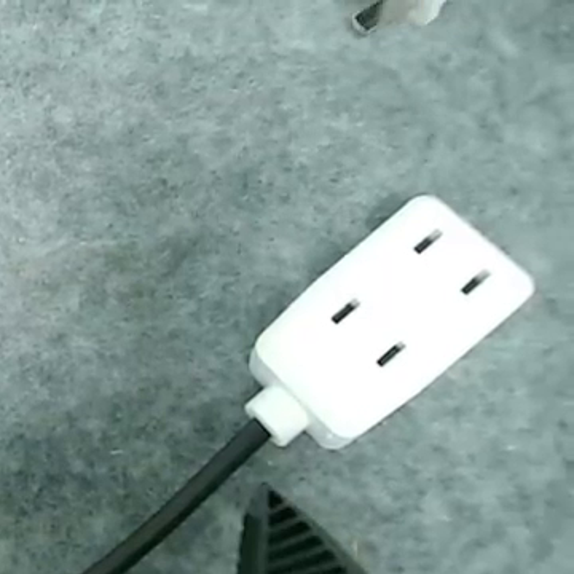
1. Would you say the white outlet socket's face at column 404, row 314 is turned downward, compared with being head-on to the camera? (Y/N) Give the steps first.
Normal (right, down, forward): x=0.08, y=-0.35, z=-0.93
Result: N
